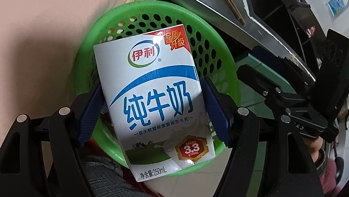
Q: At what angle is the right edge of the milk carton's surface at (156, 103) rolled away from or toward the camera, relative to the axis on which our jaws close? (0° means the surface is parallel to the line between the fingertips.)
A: 5° away from the camera
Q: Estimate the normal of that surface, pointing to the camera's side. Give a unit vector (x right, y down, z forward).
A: (0.23, 0.10, -0.97)
